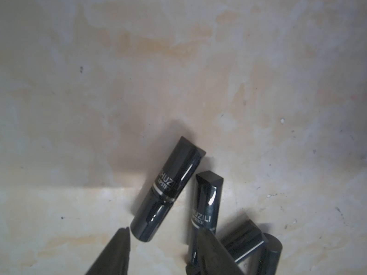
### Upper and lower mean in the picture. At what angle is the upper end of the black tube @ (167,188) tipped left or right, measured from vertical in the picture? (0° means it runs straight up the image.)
31 degrees right

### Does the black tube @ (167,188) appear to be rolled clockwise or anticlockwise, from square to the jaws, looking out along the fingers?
clockwise

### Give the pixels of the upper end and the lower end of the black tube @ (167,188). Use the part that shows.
(194,144) and (137,238)

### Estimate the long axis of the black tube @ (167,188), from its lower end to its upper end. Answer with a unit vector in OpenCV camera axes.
[0.53, -0.85, -0.06]

